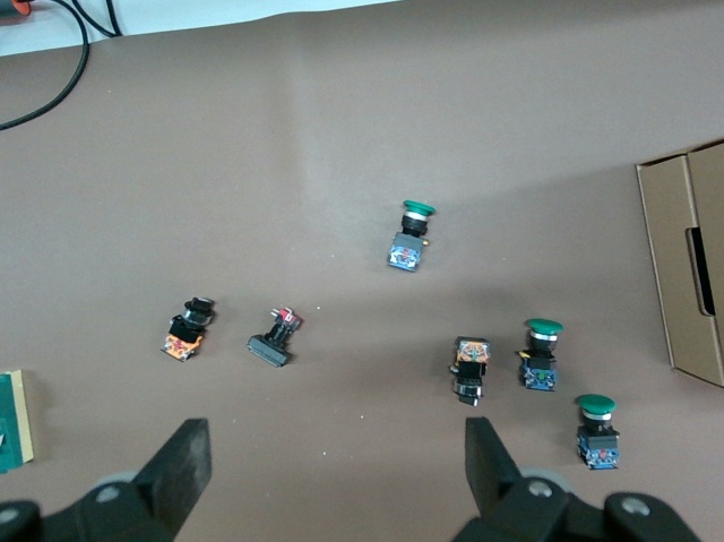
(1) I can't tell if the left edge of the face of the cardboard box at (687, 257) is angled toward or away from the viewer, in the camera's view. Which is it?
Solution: Away from the viewer
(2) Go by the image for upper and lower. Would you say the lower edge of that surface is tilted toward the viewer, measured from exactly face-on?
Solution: No
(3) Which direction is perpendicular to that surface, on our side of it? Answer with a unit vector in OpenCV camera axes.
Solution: [-0.98, 0.19, 0.09]
